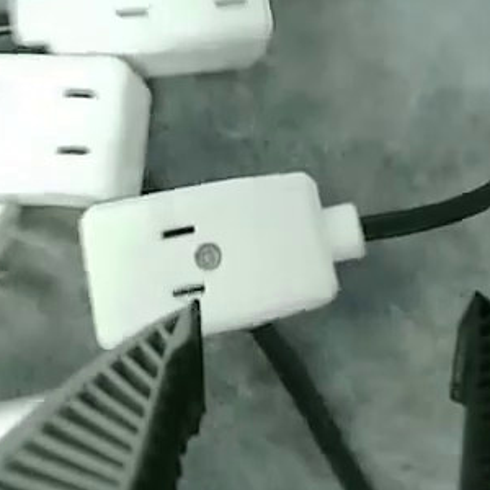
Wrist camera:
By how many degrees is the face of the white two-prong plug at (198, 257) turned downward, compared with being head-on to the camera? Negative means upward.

-8

